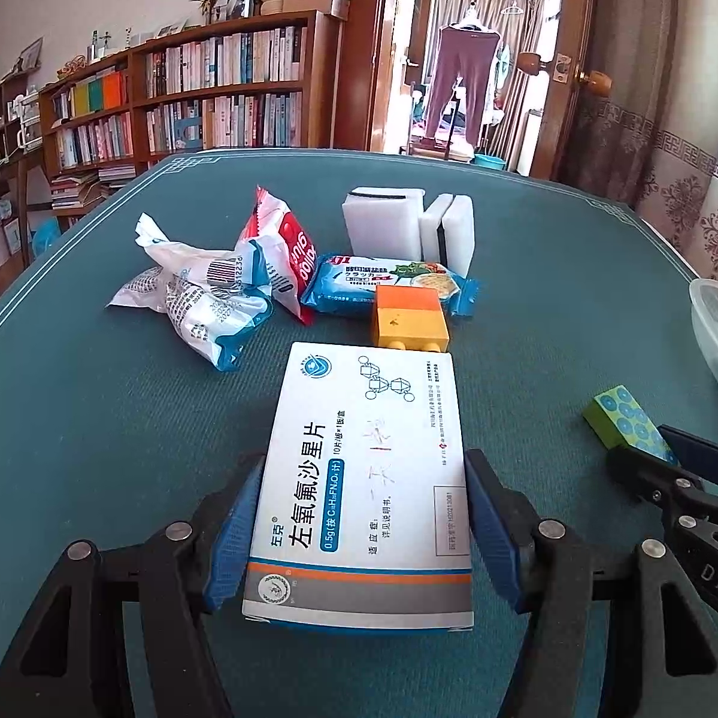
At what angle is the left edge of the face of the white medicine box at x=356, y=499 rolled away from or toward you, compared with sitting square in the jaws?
Toward me by 3°.
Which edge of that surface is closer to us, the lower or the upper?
The lower edge.
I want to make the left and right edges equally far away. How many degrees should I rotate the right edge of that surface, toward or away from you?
Turn it toward me by 3°.
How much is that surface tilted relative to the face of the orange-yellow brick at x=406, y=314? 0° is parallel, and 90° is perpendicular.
0°.
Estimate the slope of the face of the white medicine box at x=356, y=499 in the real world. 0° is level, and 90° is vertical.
2°.
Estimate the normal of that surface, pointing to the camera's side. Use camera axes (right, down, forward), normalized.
[0.06, -0.68, -0.74]
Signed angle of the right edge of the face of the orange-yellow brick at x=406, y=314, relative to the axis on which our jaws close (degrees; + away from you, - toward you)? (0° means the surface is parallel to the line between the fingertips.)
4
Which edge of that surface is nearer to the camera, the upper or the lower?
The lower edge.
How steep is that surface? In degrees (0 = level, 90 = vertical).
2°.
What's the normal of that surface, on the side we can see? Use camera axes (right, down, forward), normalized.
[0.06, -0.68, -0.73]
